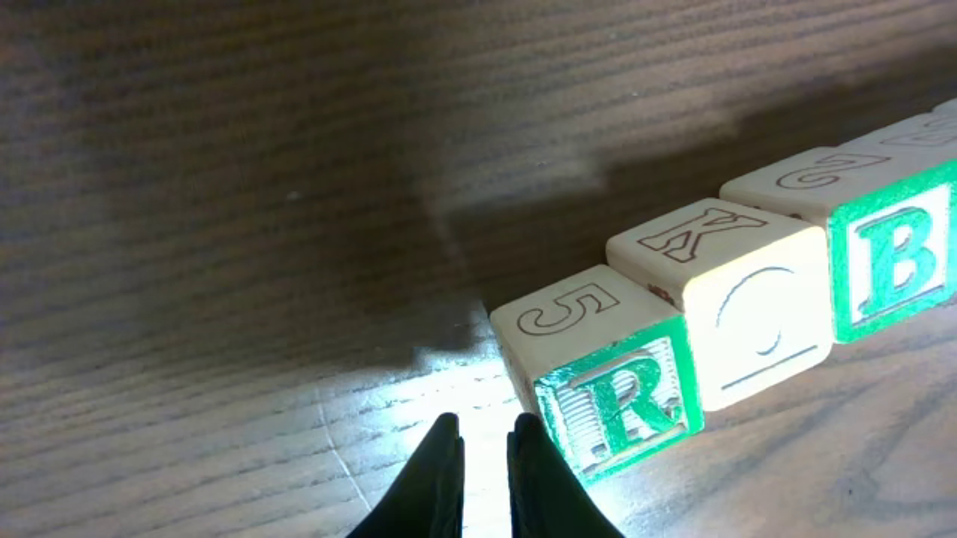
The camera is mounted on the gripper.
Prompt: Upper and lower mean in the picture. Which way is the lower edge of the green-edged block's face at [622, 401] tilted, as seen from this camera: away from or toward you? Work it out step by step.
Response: Normal (right, down, forward): [0.22, 0.22, -0.95]
Result: away from me

